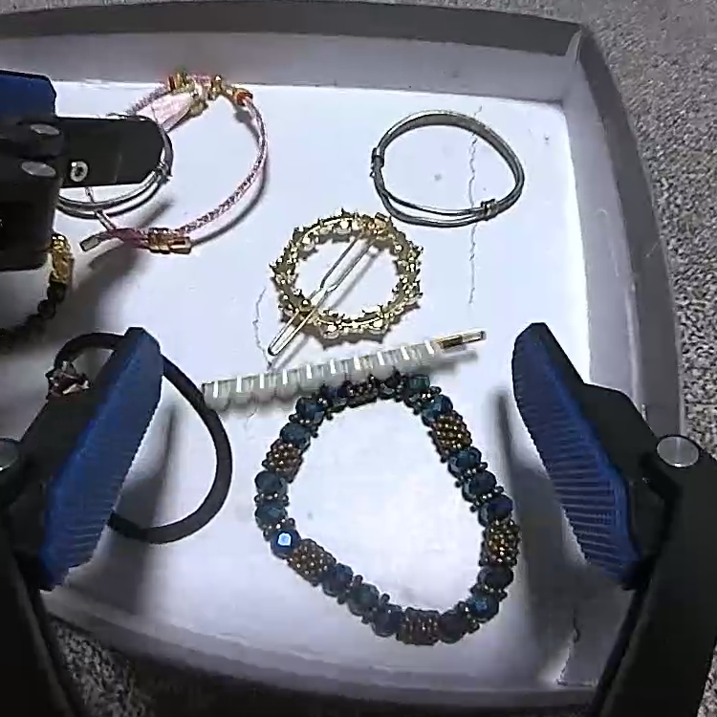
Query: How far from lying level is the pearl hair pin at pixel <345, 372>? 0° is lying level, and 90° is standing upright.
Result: 1 deg
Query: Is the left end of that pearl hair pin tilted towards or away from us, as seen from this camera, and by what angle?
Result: 3 deg towards
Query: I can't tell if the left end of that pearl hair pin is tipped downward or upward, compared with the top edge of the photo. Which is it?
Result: down
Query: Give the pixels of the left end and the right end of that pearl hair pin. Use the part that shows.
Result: <202, 397> and <486, 339>
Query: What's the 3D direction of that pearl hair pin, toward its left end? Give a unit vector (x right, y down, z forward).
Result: (-0.98, 0.21, -0.07)
